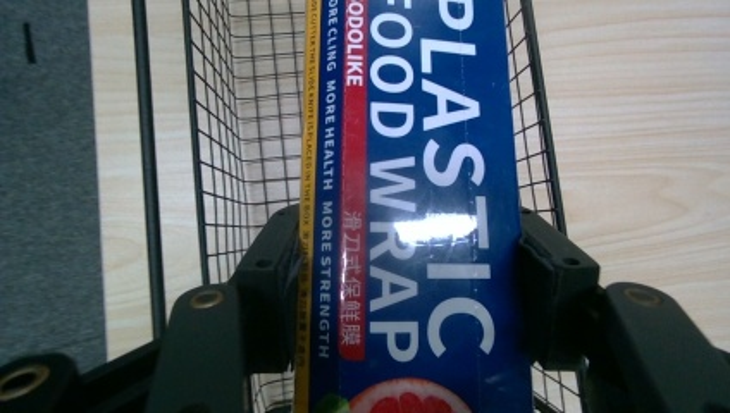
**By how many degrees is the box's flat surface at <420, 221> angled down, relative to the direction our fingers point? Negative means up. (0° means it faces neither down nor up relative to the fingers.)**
-29

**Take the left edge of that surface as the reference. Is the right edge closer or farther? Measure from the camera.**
Farther.

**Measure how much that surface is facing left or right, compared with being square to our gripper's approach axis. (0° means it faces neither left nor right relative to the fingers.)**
Right by 8°.

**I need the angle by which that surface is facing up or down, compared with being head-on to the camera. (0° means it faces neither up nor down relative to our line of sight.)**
Up by 10°.

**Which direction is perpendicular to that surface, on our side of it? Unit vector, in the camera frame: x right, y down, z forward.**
[0.12, -0.20, -0.97]

